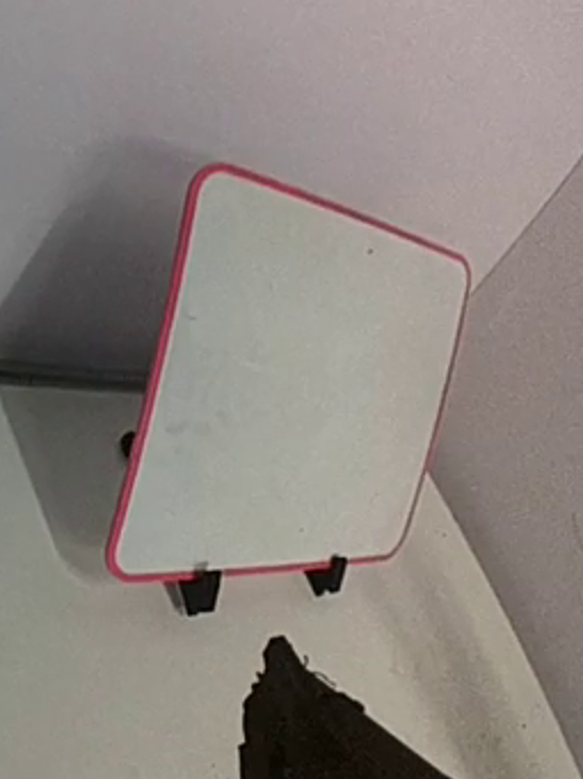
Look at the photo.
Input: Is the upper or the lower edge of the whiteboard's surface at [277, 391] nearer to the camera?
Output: upper
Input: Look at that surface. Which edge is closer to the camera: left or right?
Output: left
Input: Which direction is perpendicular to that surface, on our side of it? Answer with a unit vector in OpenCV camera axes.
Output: (0.71, 0.25, -0.66)
